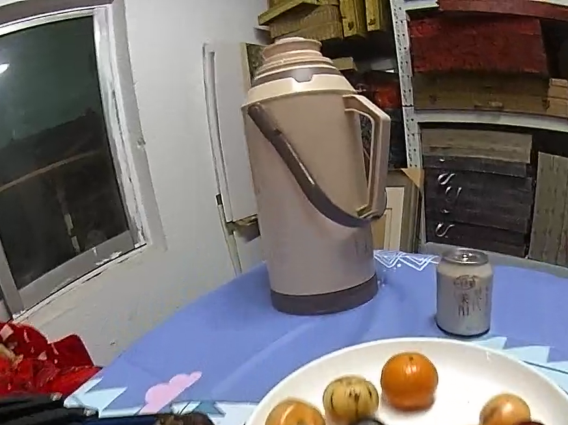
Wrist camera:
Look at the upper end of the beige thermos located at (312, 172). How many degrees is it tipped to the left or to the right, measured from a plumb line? right by 4 degrees
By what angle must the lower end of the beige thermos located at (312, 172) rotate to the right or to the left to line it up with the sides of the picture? turn it left by 3 degrees
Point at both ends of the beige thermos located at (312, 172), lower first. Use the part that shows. (322, 314) and (306, 34)
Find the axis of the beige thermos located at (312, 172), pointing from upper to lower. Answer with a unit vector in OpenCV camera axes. [0.10, 0.99, 0.14]
